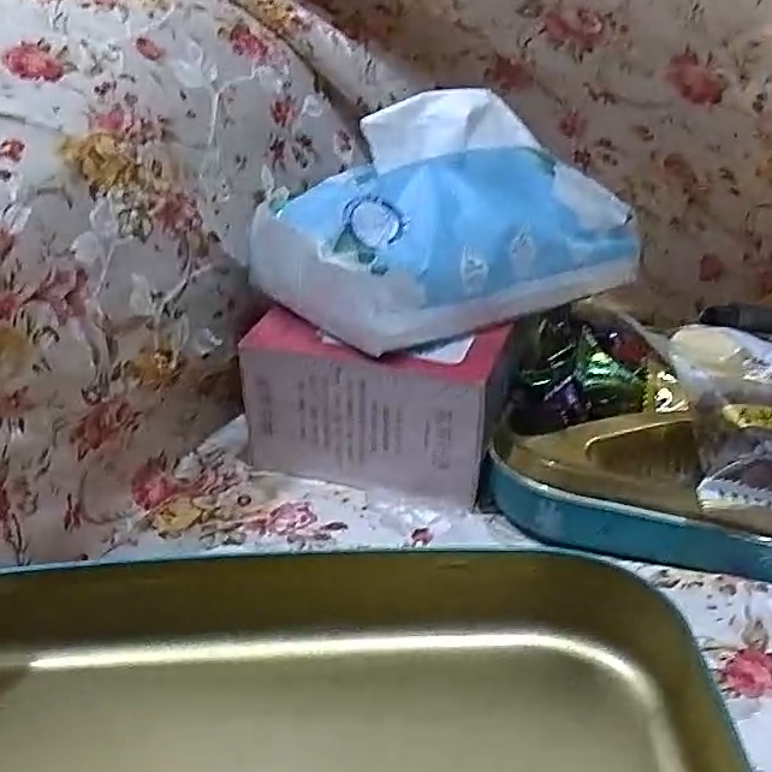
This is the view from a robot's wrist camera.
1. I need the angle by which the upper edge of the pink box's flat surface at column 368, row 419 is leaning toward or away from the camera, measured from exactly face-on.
29 degrees toward.
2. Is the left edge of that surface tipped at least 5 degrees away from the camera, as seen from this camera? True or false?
True.
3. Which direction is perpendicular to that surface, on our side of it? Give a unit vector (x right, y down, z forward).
[-0.30, 0.42, -0.86]
